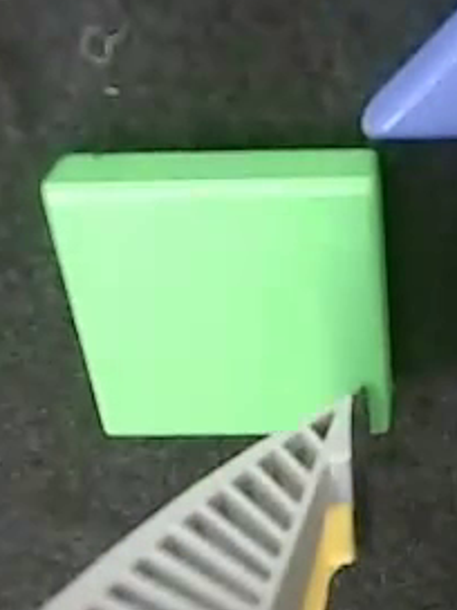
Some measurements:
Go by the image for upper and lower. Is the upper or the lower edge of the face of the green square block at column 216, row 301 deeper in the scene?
Lower.
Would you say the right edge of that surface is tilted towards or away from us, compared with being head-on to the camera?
Towards.
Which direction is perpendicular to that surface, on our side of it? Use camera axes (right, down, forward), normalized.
(-0.17, 0.59, -0.79)
